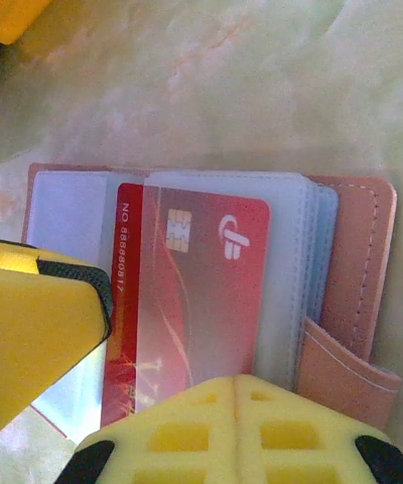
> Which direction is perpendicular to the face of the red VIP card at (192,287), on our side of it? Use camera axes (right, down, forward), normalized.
x=-0.69, y=0.01, z=-0.73
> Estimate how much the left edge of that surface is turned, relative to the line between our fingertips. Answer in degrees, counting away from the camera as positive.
39
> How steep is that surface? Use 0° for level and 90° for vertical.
5°
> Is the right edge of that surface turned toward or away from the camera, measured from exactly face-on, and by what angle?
45° toward
